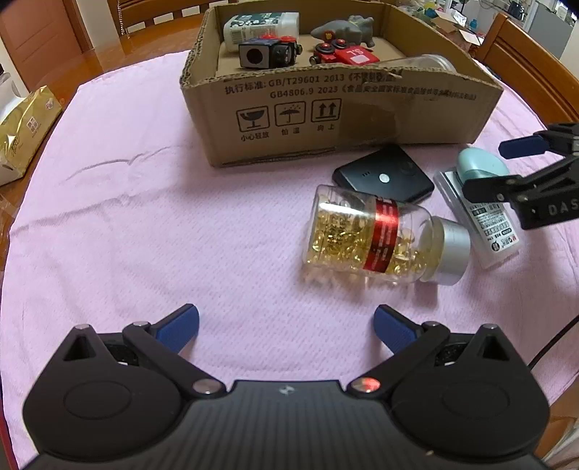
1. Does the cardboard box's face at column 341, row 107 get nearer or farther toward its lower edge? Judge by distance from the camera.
farther
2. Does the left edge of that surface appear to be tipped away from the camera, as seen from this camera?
no
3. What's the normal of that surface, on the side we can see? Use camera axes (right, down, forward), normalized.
[0.18, 0.88, -0.45]
